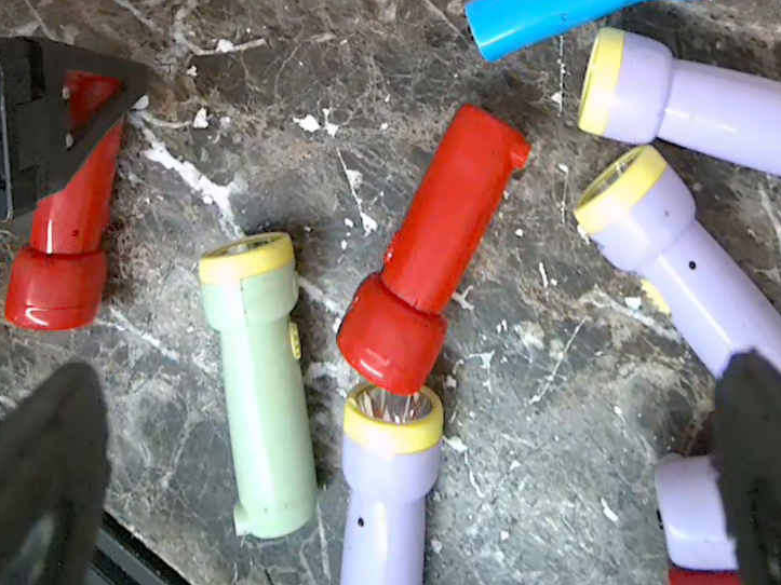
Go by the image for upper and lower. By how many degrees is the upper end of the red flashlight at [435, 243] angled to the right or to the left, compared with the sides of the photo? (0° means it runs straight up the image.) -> 25° to the right
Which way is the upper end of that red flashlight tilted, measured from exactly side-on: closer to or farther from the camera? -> Closer to the camera
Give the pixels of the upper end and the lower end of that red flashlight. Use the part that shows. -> [493, 117] and [370, 381]
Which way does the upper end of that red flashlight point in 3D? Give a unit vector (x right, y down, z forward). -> [0.46, -0.86, -0.24]
